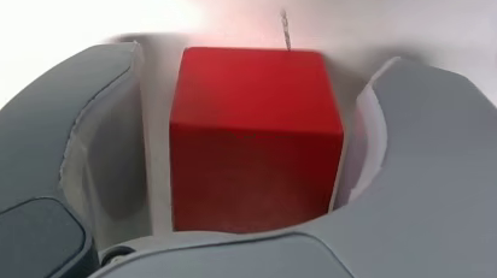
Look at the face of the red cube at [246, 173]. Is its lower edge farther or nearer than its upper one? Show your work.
Normal (right, down, forward): (-0.04, 0.55, -0.83)
Result: farther
